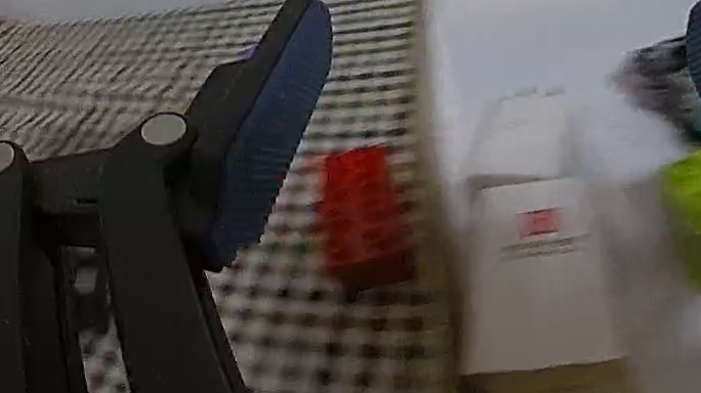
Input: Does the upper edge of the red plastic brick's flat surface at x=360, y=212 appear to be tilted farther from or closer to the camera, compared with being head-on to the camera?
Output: farther from the camera
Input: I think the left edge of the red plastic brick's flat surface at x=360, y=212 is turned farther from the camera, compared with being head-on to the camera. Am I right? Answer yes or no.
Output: yes
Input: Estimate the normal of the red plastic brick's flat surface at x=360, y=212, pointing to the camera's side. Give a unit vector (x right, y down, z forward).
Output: (-0.36, -0.63, -0.69)
